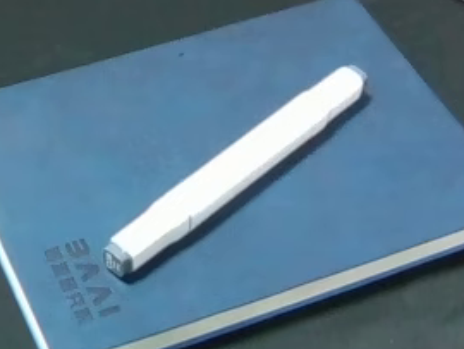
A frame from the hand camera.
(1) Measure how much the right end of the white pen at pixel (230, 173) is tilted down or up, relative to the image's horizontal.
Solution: Up by 37°
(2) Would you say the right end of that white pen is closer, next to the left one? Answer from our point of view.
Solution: No
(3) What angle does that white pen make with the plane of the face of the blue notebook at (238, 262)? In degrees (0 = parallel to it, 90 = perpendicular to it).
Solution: 1°
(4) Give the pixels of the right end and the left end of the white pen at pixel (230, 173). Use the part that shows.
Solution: (363, 73) and (106, 266)
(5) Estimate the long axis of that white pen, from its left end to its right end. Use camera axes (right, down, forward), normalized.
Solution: (0.65, -0.48, 0.59)
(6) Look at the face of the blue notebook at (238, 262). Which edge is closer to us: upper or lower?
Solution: Lower
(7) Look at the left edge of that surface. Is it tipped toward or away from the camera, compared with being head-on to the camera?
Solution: Toward
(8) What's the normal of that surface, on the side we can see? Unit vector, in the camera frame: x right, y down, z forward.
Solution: (0.10, -0.71, -0.70)
